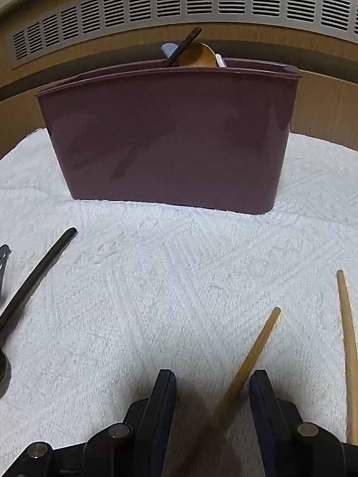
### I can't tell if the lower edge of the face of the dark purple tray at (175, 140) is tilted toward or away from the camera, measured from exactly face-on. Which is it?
away

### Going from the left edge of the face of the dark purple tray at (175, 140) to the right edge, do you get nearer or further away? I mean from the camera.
nearer

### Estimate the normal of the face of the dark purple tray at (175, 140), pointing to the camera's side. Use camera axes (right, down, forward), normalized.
x=-0.27, y=0.67, z=-0.69

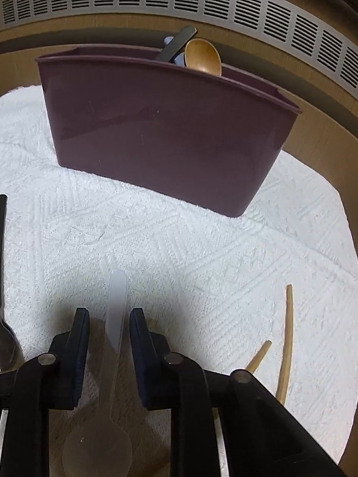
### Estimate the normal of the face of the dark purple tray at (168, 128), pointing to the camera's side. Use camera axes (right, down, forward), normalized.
x=-0.22, y=0.75, z=-0.62

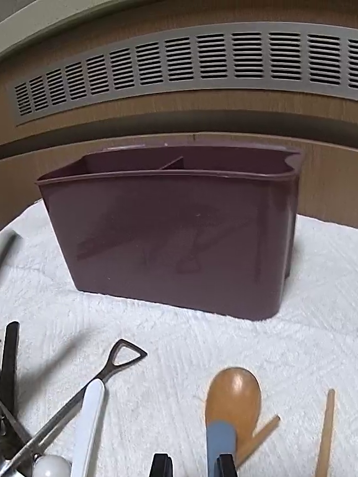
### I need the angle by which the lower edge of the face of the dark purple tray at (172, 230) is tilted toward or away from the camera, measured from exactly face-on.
29° away

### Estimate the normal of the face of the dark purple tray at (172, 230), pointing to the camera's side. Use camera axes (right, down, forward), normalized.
x=-0.40, y=0.46, z=-0.80

